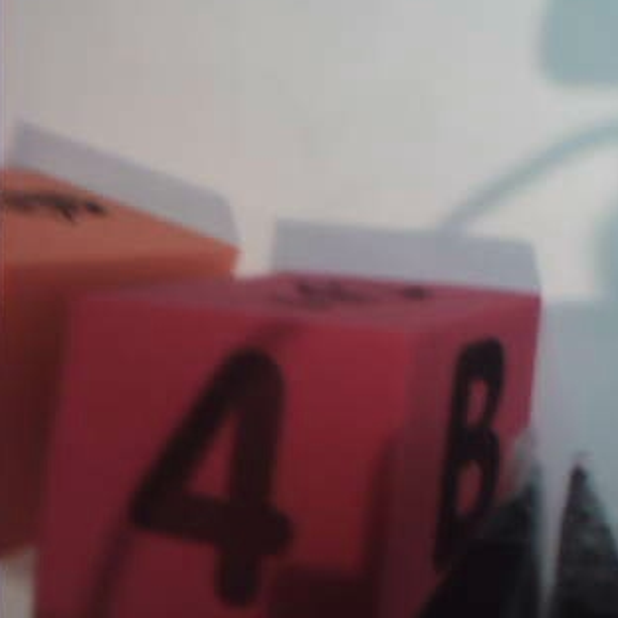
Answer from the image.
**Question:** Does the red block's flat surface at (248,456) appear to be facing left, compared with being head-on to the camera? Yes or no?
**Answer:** Yes.

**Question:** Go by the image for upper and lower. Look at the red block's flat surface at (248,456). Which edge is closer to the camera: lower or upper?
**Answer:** Upper.

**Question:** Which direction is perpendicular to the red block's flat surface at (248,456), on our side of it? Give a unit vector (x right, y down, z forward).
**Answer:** x=-0.51, y=0.09, z=-0.86

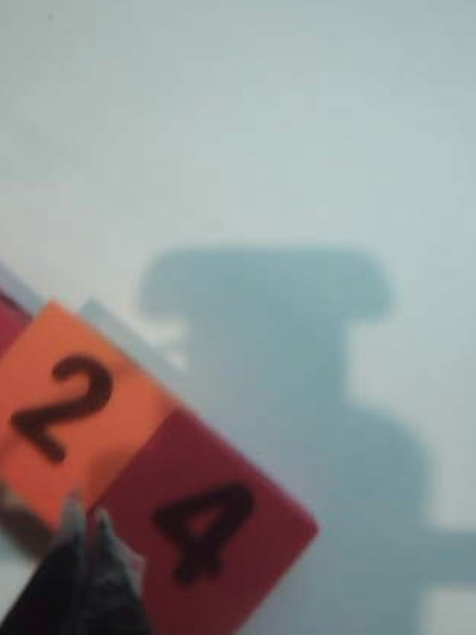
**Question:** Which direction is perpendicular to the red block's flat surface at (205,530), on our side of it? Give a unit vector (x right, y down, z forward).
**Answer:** x=-0.06, y=-0.15, z=-0.99

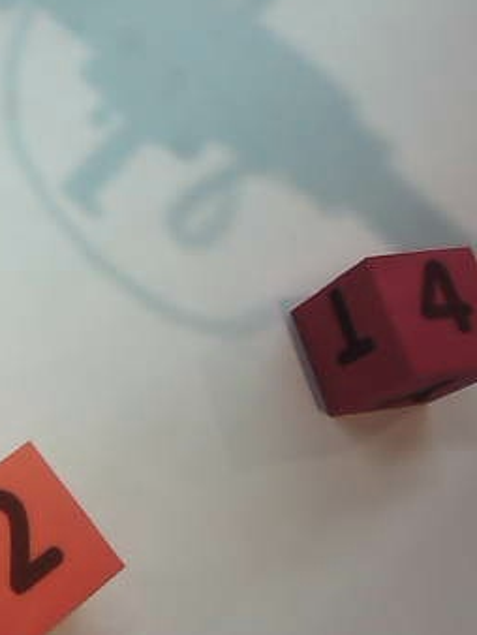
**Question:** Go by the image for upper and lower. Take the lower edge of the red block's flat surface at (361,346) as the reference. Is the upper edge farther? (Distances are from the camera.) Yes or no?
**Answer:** No.

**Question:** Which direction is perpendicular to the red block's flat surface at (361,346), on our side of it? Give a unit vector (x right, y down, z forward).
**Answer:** x=-0.78, y=0.10, z=-0.61

